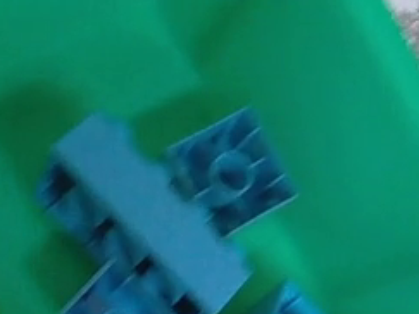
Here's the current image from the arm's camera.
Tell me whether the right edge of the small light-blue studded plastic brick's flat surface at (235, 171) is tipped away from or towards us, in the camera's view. away
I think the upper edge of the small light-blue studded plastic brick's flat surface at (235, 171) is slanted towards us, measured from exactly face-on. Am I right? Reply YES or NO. NO
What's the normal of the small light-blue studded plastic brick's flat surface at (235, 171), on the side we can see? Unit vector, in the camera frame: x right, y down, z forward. (0.36, -0.32, -0.88)
